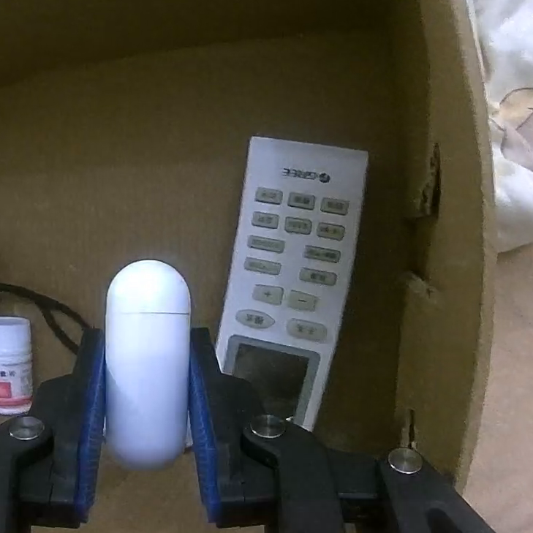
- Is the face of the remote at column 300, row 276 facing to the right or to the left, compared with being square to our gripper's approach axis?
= to the left
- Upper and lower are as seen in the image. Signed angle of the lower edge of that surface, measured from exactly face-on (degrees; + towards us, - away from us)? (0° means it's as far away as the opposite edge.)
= -6
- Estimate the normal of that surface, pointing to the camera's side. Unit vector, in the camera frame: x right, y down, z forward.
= (-0.18, 0.08, -0.98)
